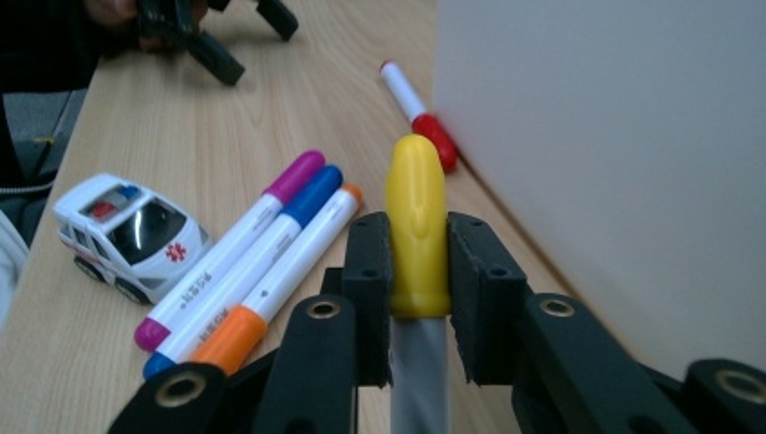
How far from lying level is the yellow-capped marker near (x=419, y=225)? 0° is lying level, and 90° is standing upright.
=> 20 degrees
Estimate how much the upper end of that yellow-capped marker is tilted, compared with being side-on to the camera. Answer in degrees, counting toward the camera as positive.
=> -24
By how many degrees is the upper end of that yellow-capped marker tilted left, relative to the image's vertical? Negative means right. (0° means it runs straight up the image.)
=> 0
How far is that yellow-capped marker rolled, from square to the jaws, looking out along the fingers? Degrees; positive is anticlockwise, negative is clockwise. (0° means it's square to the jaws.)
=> -3
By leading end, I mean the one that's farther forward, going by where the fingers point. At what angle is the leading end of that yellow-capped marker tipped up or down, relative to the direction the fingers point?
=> up by 49 degrees
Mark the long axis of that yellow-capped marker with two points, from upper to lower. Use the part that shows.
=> (x=419, y=134) and (x=419, y=317)
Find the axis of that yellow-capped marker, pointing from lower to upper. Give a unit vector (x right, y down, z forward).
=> x=0.04, y=-0.92, z=0.40
